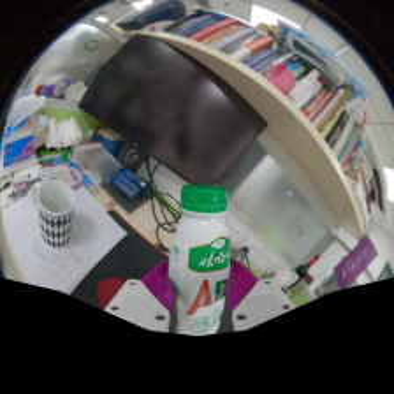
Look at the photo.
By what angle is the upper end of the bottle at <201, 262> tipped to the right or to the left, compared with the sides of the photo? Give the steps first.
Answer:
Ends: upper <203, 186>; lower <197, 334>
Result: right by 2°
